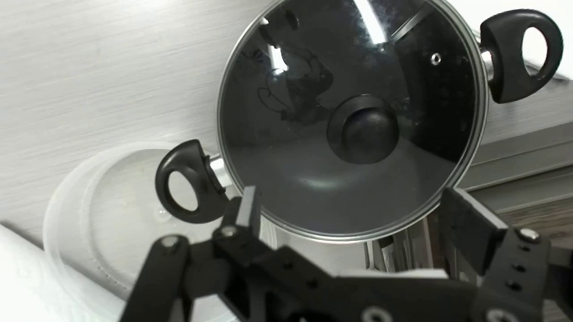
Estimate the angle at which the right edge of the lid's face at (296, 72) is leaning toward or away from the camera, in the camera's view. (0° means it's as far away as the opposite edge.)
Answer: 6° away
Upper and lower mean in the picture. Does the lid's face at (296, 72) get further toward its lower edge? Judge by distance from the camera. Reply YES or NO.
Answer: YES
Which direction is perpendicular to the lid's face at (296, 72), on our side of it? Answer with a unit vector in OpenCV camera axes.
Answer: x=0.07, y=0.39, z=-0.92
